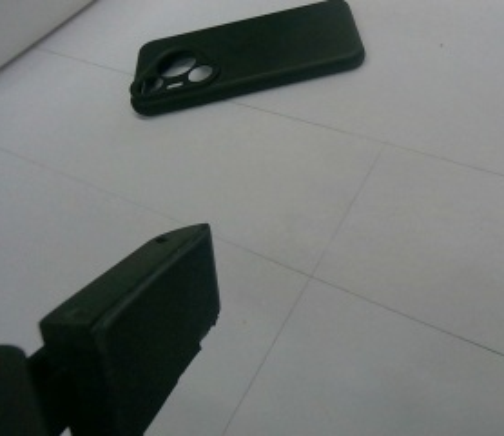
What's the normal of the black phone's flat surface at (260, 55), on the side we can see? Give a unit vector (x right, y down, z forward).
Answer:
(-0.34, -0.50, -0.79)
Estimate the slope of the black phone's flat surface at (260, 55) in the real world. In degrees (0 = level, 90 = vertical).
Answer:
1 degree
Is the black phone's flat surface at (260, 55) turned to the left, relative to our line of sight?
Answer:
yes
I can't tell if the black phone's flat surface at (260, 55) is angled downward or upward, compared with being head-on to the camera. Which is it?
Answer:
upward
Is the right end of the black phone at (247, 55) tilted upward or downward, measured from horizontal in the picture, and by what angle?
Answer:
12 degrees upward
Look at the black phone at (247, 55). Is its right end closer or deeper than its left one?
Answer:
closer
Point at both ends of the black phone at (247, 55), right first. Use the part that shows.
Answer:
(360, 31) and (122, 83)
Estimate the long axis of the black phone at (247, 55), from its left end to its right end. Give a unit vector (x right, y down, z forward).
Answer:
(0.94, -0.22, -0.27)
